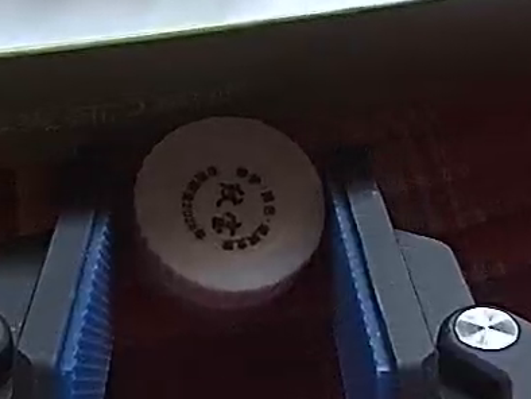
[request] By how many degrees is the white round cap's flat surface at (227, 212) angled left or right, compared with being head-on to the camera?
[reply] 6° right
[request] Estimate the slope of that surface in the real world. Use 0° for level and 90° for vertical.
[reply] 4°
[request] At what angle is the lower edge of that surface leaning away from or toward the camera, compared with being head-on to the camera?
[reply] 16° toward
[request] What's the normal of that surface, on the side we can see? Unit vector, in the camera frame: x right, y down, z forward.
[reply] (0.15, -0.30, -0.94)
